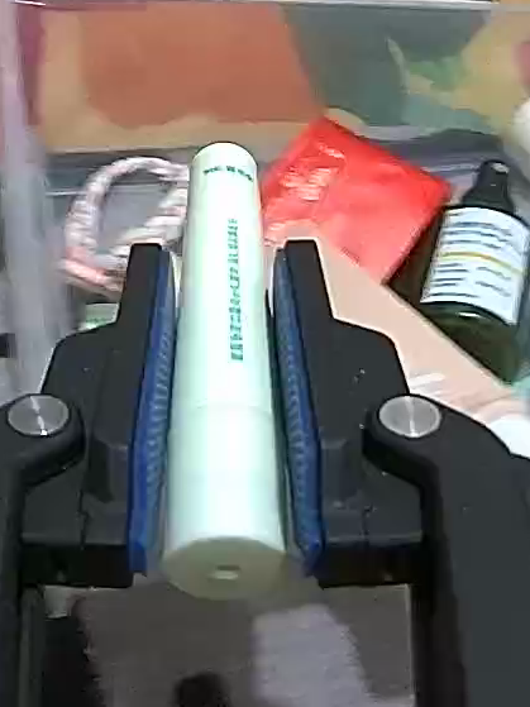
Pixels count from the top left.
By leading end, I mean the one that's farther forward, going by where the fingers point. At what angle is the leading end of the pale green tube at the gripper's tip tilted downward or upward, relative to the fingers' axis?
5 degrees up
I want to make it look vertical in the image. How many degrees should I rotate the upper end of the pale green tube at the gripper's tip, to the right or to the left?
turn it 1 degree left
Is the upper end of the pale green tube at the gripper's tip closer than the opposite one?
no
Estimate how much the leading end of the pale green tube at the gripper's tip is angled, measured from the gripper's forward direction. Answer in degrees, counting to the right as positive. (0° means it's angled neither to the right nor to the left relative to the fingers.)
1
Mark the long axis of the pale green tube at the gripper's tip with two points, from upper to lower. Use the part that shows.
x=228, y=143 and x=221, y=598
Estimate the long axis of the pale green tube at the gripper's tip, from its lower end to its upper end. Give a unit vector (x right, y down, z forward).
(-0.03, -0.66, 0.75)
